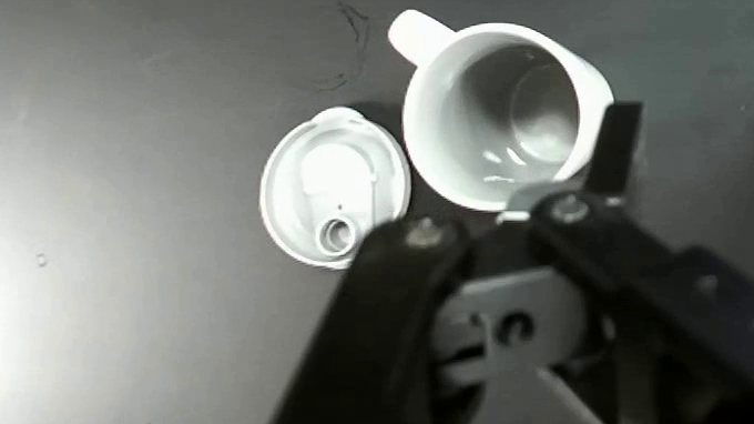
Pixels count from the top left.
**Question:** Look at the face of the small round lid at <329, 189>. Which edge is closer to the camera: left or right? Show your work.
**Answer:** Normal (right, down, forward): [-0.35, 0.01, -0.94]
Result: the right edge

